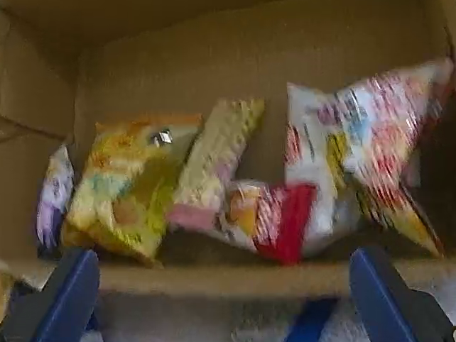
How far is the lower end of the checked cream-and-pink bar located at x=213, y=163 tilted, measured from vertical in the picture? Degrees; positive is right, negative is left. -22
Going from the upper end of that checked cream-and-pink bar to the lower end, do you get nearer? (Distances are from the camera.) yes
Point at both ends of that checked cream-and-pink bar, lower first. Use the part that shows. x=185, y=234 and x=242, y=91
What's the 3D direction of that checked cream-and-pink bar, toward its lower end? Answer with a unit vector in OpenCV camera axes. (-0.31, 0.83, -0.47)
